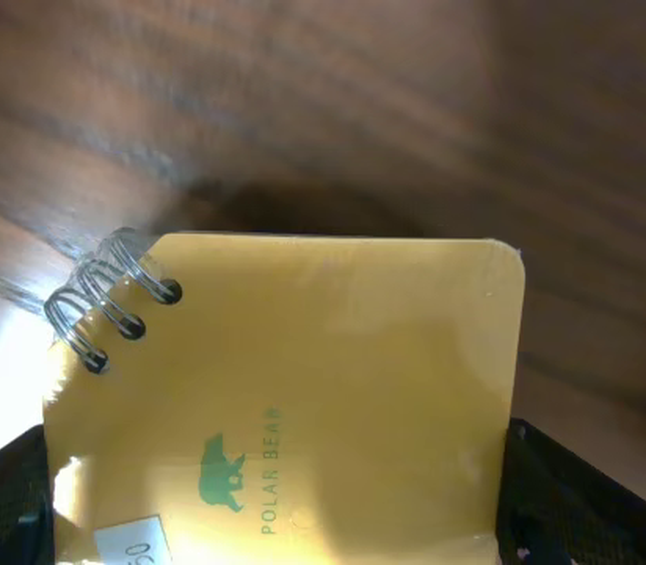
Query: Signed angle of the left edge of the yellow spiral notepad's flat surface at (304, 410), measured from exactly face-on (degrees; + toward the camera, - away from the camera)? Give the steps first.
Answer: Normal (right, down, forward): (0.16, 0.10, -0.98)
Result: 8
